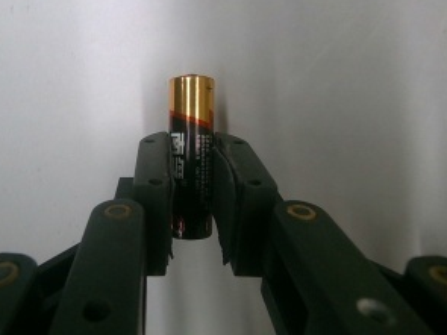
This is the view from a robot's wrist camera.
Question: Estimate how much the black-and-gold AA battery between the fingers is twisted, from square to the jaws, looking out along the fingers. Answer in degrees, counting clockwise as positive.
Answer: 0

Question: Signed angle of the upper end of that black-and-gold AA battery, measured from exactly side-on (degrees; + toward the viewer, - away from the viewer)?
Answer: 10

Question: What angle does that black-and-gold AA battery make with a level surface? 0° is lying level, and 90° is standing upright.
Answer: 6 degrees.

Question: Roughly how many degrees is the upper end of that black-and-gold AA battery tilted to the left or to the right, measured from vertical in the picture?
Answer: Right by 1 degree.

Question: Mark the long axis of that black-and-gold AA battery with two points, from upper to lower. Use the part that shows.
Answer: [193, 74] and [191, 238]

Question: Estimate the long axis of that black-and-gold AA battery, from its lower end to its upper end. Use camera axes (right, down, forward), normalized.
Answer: (0.03, -0.98, -0.19)

